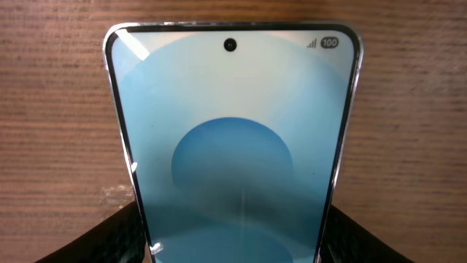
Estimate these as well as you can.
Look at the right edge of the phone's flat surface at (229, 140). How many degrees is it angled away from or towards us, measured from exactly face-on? towards us by 1 deg
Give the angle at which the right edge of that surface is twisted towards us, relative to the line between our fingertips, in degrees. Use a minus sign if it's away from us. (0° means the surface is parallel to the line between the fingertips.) 0
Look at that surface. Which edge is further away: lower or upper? the lower edge
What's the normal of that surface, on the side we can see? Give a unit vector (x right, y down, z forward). x=0.00, y=0.39, z=-0.92
